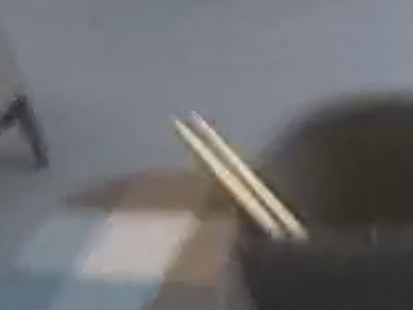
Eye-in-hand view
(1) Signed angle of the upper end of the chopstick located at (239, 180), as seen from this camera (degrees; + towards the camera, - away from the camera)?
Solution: 7
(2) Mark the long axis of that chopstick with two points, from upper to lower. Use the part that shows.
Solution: (181, 116) and (298, 243)
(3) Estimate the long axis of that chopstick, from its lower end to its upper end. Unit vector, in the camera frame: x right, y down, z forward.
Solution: [-0.67, -0.74, -0.08]
